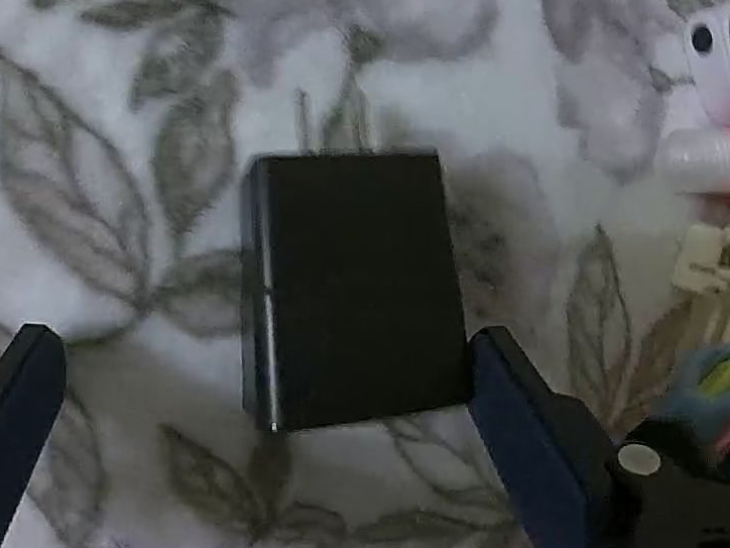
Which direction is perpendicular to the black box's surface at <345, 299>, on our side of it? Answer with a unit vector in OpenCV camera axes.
(0.33, -0.14, -0.93)
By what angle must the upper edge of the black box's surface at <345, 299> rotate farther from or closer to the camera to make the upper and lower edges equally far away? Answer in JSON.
{"turn": "closer", "degrees": 6}
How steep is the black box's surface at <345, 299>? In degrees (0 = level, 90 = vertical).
9 degrees
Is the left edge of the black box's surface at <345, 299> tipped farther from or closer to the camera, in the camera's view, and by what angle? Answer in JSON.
{"direction": "closer", "degrees": 18}
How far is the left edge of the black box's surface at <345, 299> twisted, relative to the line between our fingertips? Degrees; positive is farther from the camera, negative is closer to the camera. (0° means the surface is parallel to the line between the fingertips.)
-9
